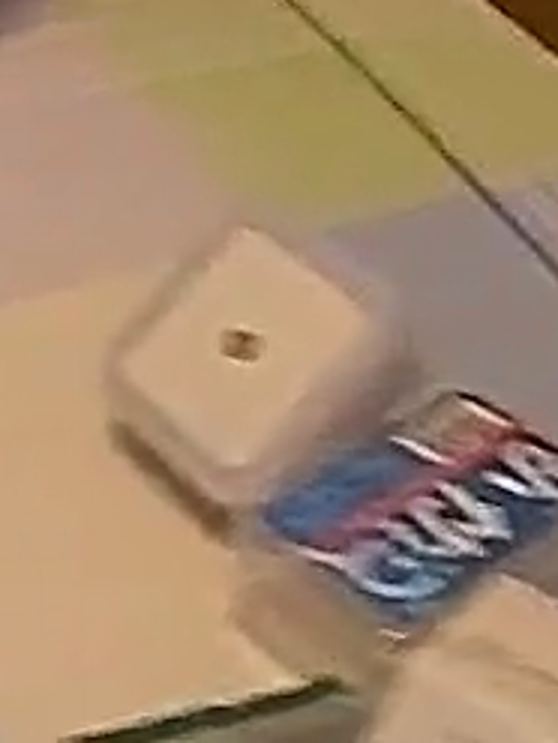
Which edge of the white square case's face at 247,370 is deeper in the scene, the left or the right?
left
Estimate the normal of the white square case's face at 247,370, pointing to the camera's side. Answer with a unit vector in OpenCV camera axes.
(-0.39, -0.44, -0.81)
